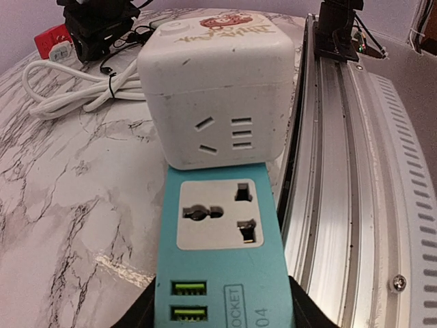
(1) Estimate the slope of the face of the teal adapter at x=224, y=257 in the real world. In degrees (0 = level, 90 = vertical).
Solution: 3 degrees
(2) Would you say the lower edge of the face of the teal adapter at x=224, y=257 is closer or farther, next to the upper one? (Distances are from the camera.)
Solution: closer
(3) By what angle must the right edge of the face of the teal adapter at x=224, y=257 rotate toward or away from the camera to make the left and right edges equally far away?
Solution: turn it away from the camera by 2 degrees
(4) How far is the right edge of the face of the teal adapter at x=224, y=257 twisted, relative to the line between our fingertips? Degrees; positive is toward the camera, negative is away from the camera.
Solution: 1
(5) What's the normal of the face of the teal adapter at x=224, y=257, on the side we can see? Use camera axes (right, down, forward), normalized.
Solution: (-0.05, -0.68, -0.73)
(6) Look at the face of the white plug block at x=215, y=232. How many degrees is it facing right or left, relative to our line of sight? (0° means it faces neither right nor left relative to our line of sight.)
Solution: left by 3 degrees
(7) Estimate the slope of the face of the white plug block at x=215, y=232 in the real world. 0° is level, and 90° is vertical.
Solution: 3 degrees
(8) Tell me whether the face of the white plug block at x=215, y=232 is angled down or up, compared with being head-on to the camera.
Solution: up
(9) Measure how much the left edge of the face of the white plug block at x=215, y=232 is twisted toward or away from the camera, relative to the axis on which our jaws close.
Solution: 0 degrees
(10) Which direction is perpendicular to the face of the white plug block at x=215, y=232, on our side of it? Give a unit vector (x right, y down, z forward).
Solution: (-0.04, -0.68, -0.73)
